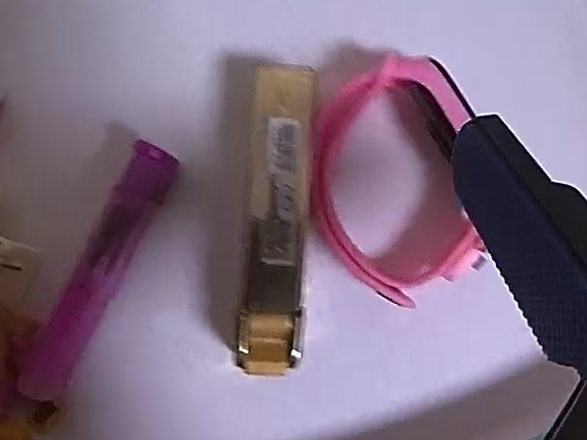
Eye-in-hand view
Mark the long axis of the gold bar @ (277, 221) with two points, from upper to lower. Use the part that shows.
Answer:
(283, 65) and (266, 375)
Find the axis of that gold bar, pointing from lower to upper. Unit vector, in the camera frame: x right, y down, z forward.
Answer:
[0.03, -1.00, 0.05]
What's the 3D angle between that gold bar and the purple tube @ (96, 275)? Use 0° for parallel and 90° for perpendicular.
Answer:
21°.
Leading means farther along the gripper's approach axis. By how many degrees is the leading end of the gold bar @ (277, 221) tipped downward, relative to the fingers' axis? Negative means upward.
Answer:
-46
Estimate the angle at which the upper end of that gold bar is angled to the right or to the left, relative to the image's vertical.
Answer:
To the right by 3°.
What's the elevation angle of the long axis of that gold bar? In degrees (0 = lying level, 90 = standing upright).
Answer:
1°.
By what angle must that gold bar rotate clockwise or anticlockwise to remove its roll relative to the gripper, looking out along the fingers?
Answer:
Turn it anticlockwise by 6°.
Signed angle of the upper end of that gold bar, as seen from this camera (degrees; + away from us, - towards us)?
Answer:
3
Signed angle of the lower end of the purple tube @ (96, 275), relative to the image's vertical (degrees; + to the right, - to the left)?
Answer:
-28
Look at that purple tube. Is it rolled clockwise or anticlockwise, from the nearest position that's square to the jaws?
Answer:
Clockwise.
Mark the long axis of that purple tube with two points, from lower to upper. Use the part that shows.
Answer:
(29, 398) and (162, 148)
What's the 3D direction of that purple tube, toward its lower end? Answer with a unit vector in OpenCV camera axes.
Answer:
[-0.38, 0.92, -0.09]
